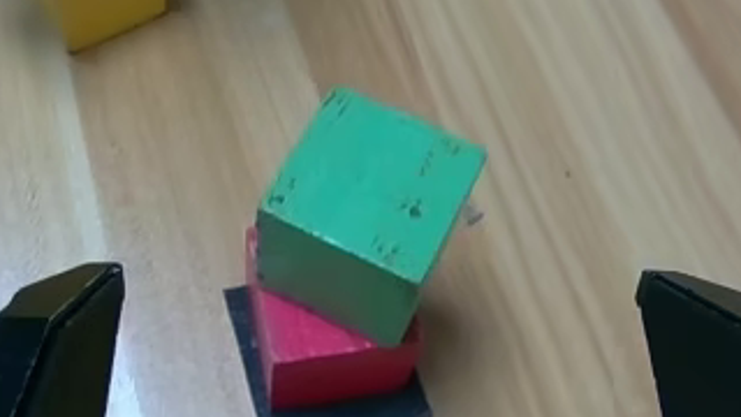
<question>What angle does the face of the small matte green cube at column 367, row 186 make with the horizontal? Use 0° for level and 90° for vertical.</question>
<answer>2°</answer>
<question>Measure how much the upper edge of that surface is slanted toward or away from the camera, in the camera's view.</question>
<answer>32° away</answer>
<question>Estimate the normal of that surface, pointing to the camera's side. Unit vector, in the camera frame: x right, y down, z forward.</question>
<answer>(0.07, -0.50, -0.86)</answer>
